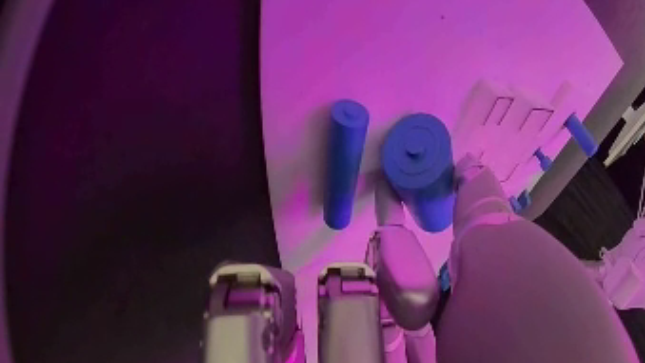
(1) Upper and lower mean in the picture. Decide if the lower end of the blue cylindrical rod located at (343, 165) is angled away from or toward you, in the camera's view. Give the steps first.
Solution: Ends: lower (335, 229); upper (353, 101)
Axis, upper to lower (right, down, forward): [-0.06, 0.71, 0.71]
Result: away from me
